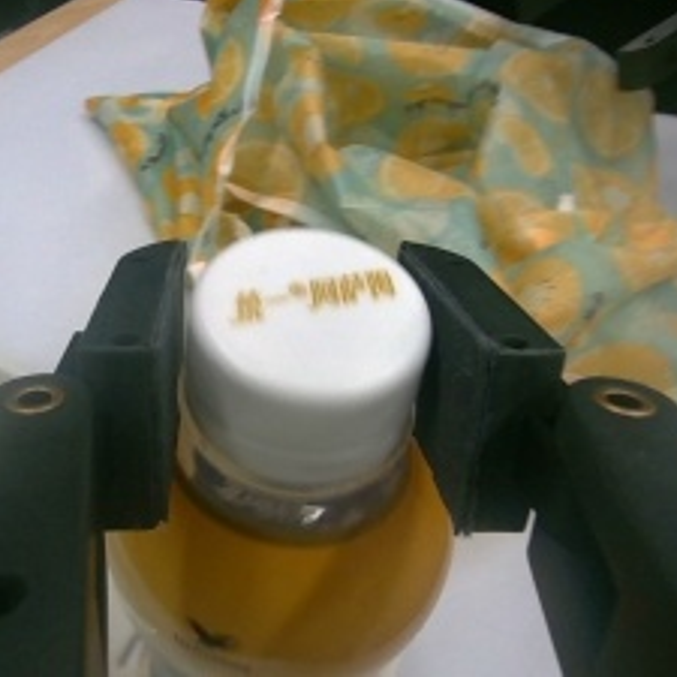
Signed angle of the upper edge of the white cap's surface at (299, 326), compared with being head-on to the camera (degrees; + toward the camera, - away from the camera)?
-44
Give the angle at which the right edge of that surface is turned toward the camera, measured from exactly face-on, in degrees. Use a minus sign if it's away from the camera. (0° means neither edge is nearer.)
-5
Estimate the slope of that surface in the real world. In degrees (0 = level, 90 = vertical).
3 deg
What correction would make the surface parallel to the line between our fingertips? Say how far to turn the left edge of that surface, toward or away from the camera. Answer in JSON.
{"turn": "none", "degrees": 0}
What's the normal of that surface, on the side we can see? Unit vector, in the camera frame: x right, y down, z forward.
(0.11, -0.68, -0.73)
